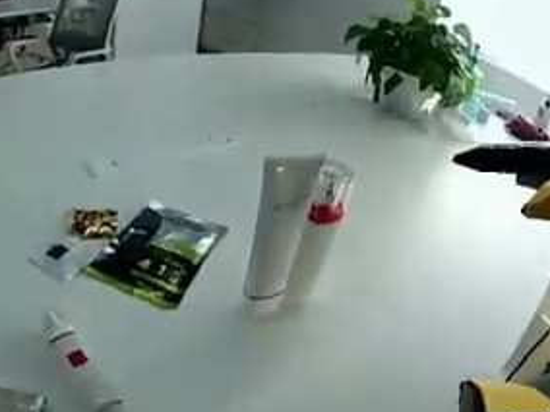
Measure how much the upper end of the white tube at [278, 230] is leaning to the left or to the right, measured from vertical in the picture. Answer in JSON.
{"direction": "right", "degrees": 13}
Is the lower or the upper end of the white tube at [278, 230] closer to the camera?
upper
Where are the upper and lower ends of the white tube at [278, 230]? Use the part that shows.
[295, 149] and [259, 310]
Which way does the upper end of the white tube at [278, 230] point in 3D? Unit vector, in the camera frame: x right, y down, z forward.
[0.17, -0.83, -0.52]
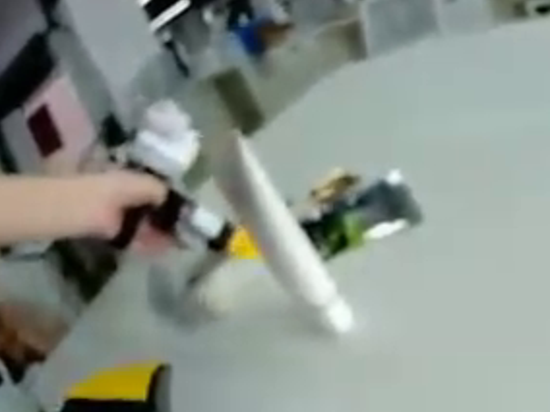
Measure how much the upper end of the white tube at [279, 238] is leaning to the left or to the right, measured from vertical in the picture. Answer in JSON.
{"direction": "left", "degrees": 33}
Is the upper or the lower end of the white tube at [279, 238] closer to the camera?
upper
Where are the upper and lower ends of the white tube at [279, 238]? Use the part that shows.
[219, 142] and [344, 332]
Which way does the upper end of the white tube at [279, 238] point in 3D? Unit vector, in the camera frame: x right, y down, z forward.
[-0.48, -0.78, -0.39]
